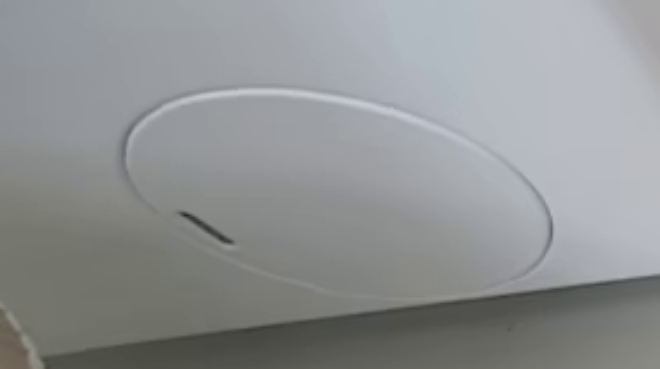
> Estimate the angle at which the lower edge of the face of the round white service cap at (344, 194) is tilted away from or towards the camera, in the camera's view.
away by 61 deg
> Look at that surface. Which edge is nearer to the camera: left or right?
right
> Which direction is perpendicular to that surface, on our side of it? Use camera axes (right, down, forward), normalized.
x=-0.19, y=0.85, z=-0.49
